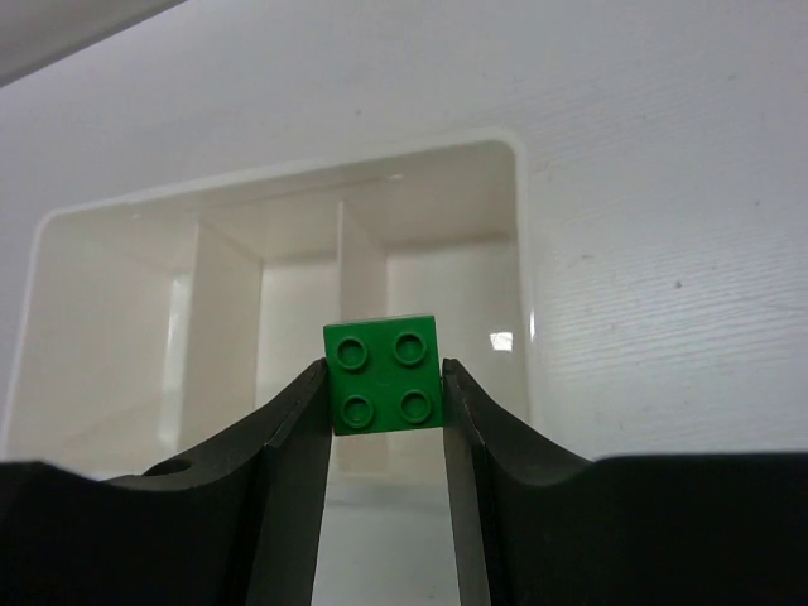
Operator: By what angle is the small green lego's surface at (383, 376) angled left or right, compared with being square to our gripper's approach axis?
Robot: Right by 2°.
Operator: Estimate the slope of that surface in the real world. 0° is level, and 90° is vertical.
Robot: 28°.
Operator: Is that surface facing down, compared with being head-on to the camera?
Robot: Yep.
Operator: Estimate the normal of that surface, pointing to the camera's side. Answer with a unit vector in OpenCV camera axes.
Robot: (0.02, 0.13, -0.99)
